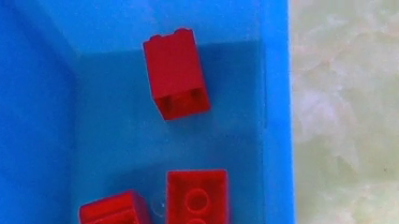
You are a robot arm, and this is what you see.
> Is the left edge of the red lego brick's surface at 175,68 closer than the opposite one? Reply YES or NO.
NO
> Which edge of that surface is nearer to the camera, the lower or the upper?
lower
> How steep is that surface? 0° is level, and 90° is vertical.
1 degree
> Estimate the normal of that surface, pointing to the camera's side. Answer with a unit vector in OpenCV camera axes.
[-0.13, -0.41, -0.90]
